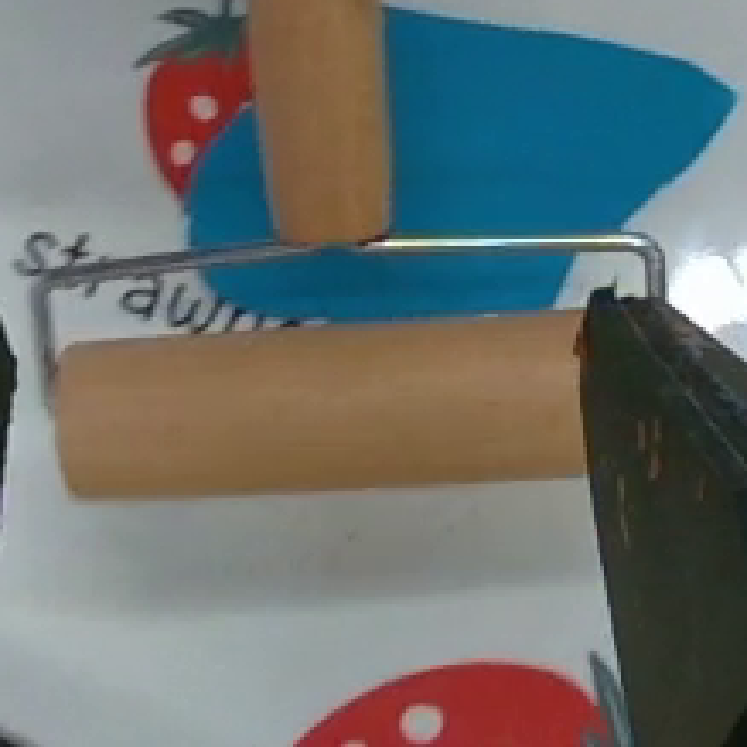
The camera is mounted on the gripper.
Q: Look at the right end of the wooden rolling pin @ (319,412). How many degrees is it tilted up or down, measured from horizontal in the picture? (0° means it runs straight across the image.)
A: 1 degree up
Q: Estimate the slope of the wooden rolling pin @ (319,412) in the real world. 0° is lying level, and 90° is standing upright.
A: 6 degrees
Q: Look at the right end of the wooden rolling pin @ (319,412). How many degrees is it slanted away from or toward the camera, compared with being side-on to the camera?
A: 7 degrees toward
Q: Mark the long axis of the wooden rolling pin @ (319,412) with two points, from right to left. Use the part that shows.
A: (585,406) and (53,418)
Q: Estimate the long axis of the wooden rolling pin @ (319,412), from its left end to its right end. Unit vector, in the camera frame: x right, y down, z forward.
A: x=1.00, y=-0.03, z=-0.09
